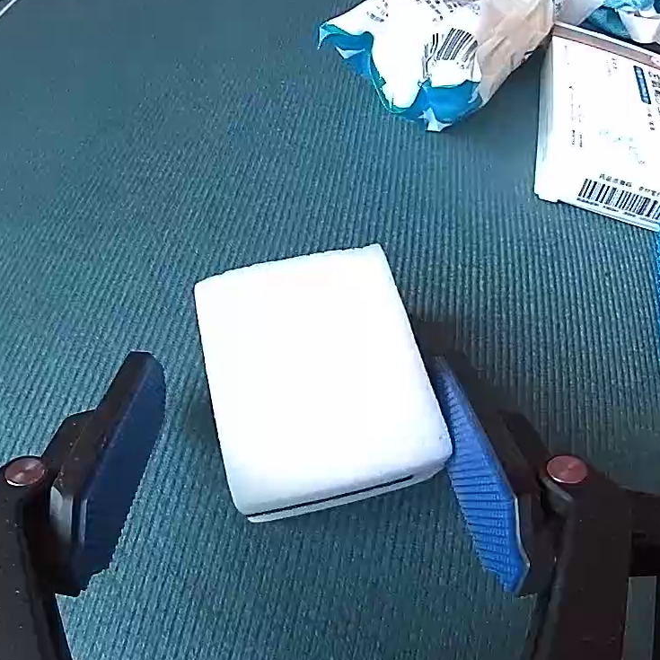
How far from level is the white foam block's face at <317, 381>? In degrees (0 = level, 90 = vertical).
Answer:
4 degrees
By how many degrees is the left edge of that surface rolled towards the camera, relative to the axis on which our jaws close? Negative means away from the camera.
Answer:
-1
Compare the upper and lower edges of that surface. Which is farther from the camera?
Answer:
the upper edge
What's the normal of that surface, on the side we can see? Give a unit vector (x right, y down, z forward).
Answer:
(0.04, -0.43, -0.90)
